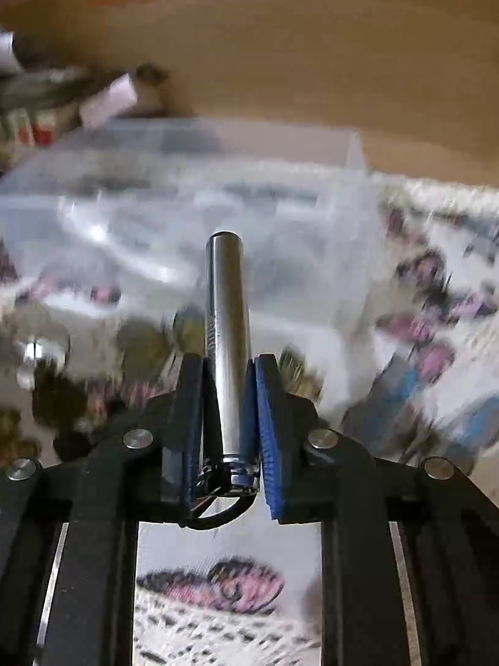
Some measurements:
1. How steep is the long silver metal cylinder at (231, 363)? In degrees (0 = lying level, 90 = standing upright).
5 degrees
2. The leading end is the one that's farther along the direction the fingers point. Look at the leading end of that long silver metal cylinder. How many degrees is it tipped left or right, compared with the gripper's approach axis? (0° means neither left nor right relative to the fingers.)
3 degrees left
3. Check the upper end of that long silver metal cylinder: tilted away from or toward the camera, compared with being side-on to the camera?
away
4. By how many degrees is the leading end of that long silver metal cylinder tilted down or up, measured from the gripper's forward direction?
30 degrees up
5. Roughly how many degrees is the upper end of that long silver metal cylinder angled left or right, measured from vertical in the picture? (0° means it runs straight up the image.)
4 degrees left
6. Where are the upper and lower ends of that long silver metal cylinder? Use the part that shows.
(223, 232) and (239, 493)
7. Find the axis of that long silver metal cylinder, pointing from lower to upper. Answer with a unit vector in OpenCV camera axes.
[-0.08, -0.80, 0.59]
